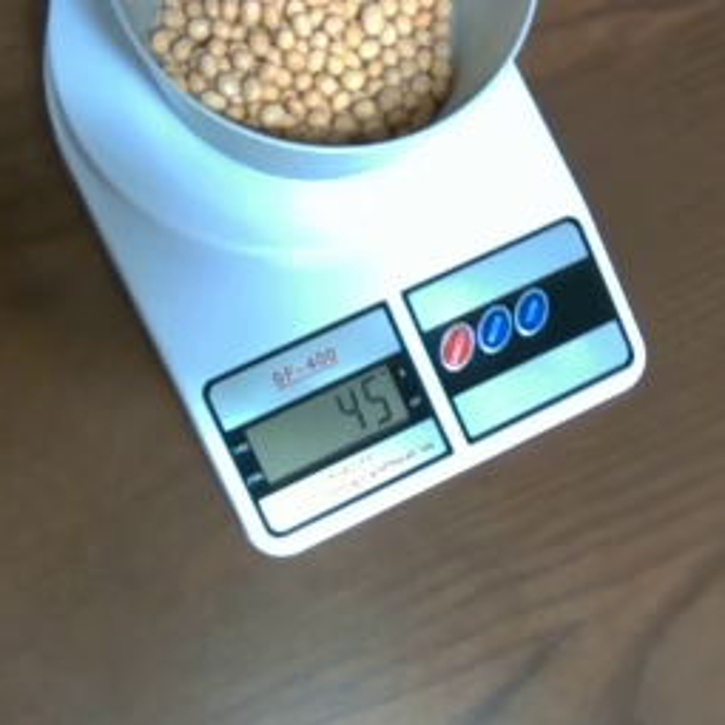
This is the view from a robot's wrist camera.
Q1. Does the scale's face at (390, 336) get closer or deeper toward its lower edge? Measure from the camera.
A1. closer

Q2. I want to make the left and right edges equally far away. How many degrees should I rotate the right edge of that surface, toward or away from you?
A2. turn it 15° toward me

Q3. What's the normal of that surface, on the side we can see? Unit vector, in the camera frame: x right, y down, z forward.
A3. x=0.23, y=-0.13, z=-0.97

